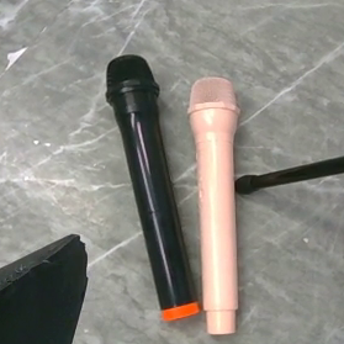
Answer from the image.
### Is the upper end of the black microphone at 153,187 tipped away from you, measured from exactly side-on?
yes

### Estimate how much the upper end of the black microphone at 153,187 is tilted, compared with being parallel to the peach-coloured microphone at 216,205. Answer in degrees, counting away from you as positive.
1

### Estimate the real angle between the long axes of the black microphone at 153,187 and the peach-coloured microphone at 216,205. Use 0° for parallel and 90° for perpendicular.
11 degrees

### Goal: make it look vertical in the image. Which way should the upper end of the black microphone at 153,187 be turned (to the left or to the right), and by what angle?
turn it right by 12 degrees

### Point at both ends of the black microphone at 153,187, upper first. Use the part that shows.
124,55 and 182,317

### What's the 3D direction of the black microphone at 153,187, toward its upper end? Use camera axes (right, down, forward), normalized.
x=-0.21, y=-0.96, z=0.19

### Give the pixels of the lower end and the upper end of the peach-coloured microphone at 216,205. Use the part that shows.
221,334 and 211,78

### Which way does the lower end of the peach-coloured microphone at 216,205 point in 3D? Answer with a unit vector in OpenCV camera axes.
x=0.02, y=0.98, z=-0.19

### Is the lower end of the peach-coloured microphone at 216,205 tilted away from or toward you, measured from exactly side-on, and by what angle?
toward by 7 degrees

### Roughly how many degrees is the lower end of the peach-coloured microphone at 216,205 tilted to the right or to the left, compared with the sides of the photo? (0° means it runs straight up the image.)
right by 2 degrees

